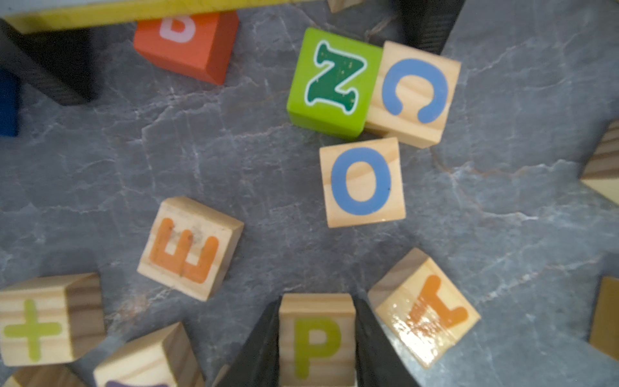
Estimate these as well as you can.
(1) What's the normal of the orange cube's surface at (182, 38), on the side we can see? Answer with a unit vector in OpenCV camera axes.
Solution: (-0.03, 0.07, -1.00)
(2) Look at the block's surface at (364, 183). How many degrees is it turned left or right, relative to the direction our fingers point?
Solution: left by 1°
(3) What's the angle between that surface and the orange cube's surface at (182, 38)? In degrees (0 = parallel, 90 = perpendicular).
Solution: 2°
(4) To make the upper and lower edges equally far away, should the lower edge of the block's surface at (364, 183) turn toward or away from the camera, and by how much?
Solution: 0°
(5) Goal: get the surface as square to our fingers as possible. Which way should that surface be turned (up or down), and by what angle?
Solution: turn it down by 25°
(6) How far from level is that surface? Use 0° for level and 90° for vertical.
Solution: 1°
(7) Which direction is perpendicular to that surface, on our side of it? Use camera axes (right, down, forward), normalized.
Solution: (-0.03, 0.04, -1.00)
